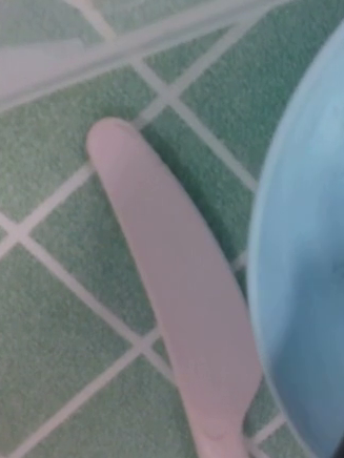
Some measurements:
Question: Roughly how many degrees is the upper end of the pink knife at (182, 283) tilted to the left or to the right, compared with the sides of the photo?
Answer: Left by 22 degrees.

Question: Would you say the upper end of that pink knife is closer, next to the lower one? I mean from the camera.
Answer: Yes.

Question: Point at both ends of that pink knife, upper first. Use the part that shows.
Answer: (113, 116) and (252, 454)

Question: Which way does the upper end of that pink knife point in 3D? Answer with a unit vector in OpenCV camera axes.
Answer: [-0.36, -0.91, -0.20]

